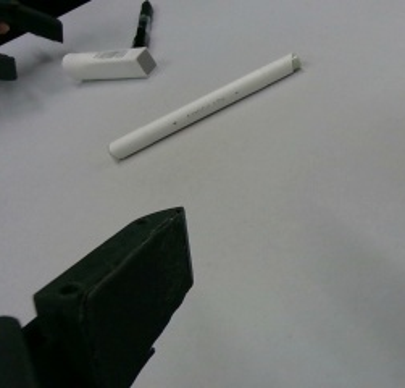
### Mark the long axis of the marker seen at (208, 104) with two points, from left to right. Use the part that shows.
(111, 154) and (298, 59)

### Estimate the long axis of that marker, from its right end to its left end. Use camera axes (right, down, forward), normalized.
x=-0.86, y=0.49, z=0.17

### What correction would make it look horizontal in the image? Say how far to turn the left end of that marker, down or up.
Turn it 27 degrees up

